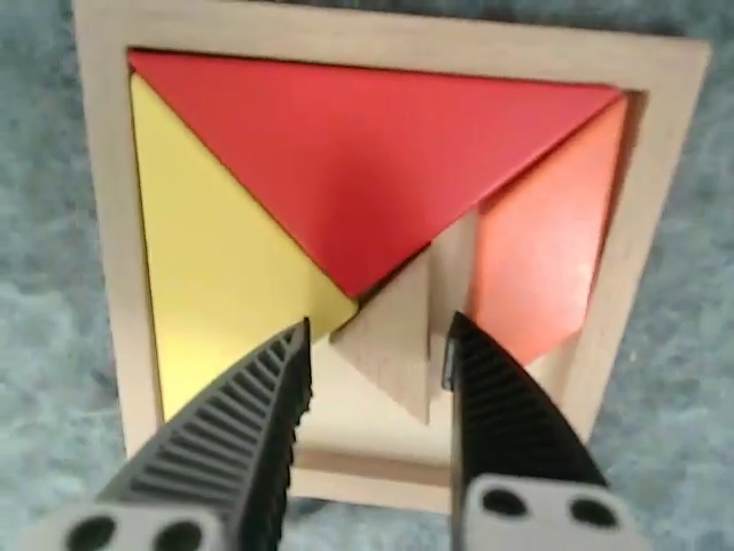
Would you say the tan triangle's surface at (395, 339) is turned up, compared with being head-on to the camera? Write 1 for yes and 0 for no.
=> 0
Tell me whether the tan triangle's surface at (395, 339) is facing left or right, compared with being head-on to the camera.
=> left
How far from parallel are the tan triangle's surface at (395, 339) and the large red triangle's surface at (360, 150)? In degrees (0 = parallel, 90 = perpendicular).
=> 16 degrees
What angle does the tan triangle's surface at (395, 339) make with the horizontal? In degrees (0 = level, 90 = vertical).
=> 16 degrees
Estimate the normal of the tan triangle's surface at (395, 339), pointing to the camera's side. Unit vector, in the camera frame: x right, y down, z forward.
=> [-0.30, 0.30, -0.90]
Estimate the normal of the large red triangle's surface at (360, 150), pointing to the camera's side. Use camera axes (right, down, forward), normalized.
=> [-0.05, 0.43, -0.90]
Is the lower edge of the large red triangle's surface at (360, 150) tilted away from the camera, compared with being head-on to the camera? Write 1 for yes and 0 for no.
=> 1
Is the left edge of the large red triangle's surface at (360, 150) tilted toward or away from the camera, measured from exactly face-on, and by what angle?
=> 4 degrees away
